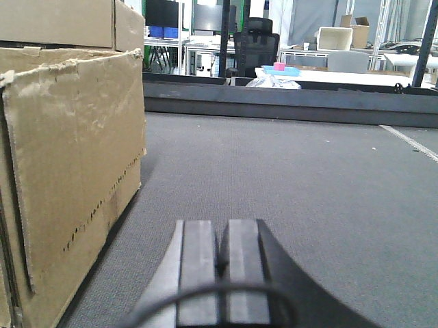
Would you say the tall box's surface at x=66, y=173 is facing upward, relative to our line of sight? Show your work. Normal (right, down, forward): [1.00, 0.08, -0.01]
Result: No.
